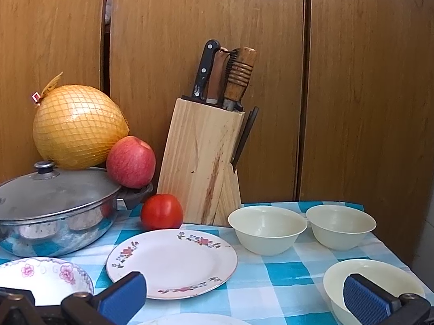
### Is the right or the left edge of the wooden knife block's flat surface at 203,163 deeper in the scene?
Left

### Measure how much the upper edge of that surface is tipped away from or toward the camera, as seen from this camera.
13 degrees toward

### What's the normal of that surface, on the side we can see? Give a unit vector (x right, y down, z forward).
x=-0.16, y=0.21, z=-0.96

